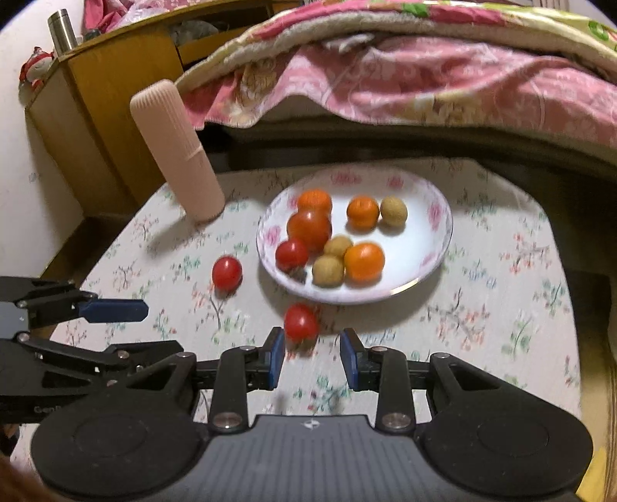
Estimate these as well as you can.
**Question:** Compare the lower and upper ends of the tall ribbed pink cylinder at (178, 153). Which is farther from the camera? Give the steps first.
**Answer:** Ends: upper (147, 87); lower (213, 218)
Axis, lower to upper (right, down, forward): (-0.20, -0.65, -0.73)
Result: lower

